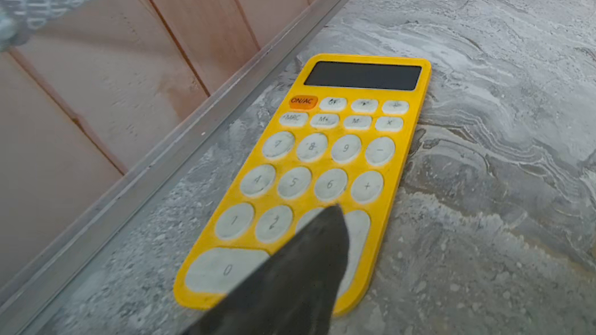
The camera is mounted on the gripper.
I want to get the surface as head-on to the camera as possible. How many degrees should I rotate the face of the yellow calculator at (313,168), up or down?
turn it 33° down
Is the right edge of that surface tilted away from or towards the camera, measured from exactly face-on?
towards
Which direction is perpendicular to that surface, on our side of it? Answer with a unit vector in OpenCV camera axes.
[-0.36, -0.52, -0.77]
